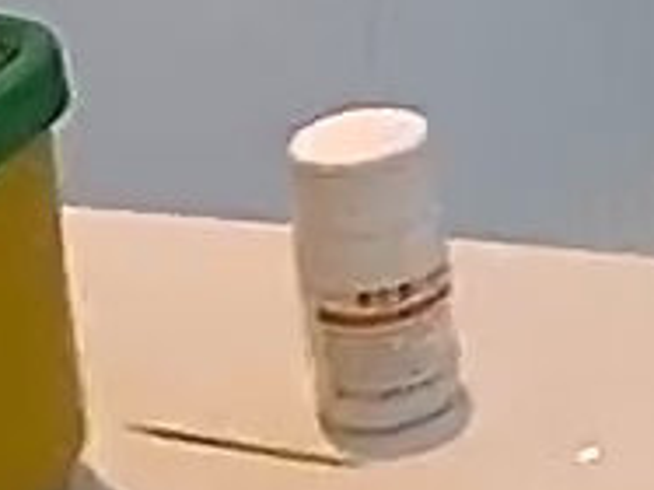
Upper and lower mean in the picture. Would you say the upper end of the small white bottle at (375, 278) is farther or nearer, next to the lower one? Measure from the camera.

Nearer.

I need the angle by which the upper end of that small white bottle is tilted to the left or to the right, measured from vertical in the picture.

Left by 7 degrees.

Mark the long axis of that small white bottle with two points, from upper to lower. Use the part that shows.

(356, 109) and (400, 446)

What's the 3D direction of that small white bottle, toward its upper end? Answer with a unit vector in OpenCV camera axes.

x=-0.15, y=-0.95, z=-0.29

